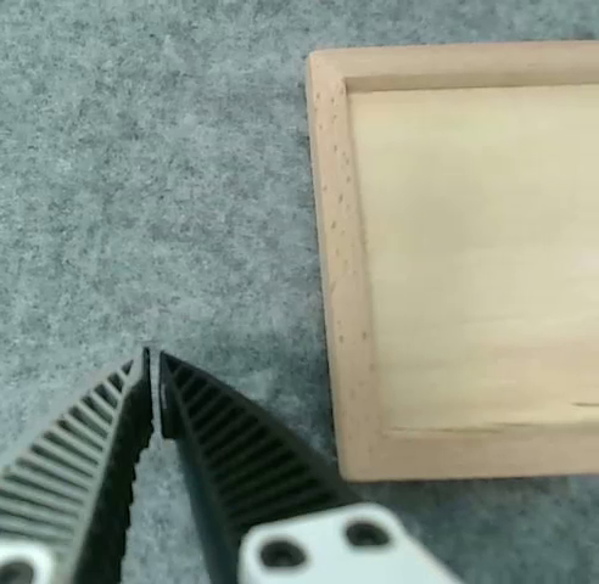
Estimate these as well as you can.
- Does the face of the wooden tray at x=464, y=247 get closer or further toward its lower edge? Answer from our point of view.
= closer
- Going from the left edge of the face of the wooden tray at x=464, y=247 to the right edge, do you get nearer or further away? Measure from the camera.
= further away
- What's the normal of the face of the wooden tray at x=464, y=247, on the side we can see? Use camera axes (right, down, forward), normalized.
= [0.15, -0.25, -0.96]
